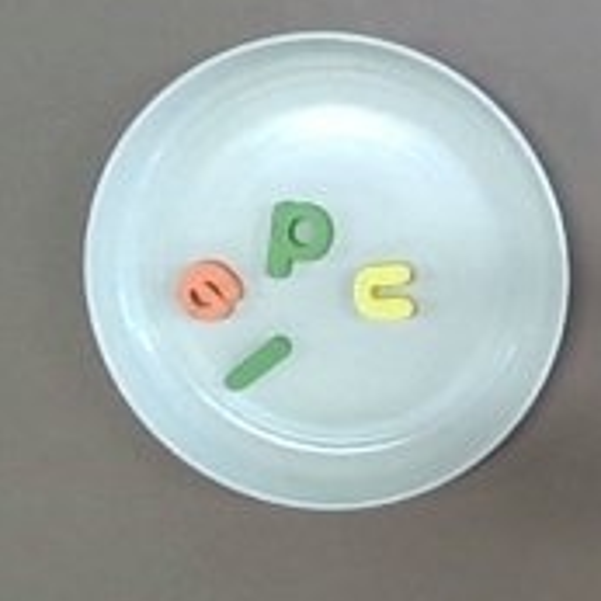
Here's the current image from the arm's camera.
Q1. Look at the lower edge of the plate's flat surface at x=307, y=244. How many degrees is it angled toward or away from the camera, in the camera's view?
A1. away from the camera by 9 deg

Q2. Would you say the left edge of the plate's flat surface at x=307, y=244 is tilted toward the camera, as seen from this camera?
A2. no

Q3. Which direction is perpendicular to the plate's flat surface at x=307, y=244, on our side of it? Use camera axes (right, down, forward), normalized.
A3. x=-0.22, y=0.19, z=-0.96

